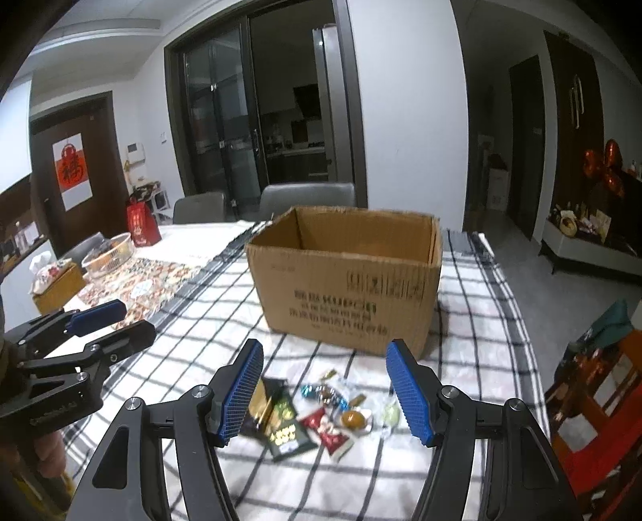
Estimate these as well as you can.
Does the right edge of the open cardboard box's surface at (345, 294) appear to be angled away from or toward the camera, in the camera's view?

toward

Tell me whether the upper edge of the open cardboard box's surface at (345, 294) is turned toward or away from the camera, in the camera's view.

toward

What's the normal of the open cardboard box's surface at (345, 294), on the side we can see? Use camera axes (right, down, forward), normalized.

x=-0.38, y=0.51, z=-0.77

